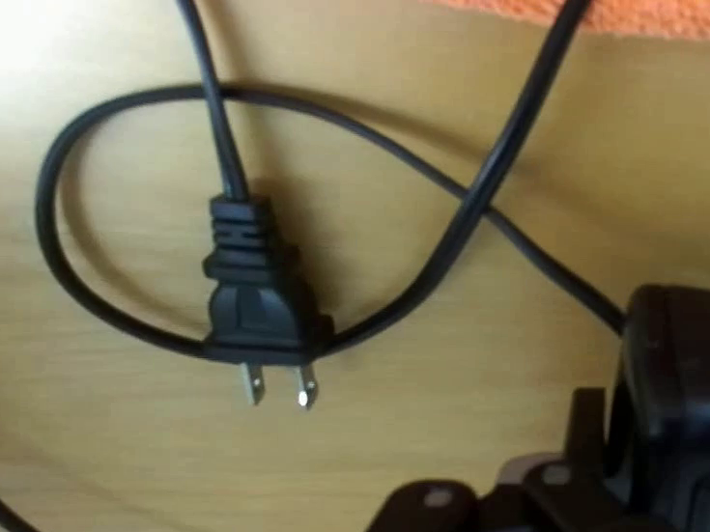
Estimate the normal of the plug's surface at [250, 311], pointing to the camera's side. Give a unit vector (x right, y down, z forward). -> [-0.23, 0.39, -0.89]
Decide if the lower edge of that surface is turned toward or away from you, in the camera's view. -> away from me
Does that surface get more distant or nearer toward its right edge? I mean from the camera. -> nearer
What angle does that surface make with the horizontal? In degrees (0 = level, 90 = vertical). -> 8 deg
